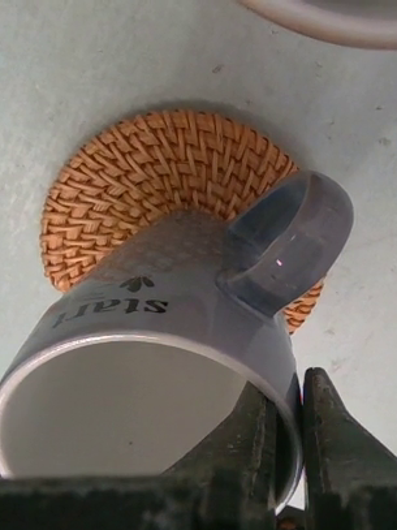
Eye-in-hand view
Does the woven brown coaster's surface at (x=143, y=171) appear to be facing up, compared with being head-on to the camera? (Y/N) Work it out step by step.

Normal (right, down, forward): [-0.06, 0.38, -0.92]
Result: N

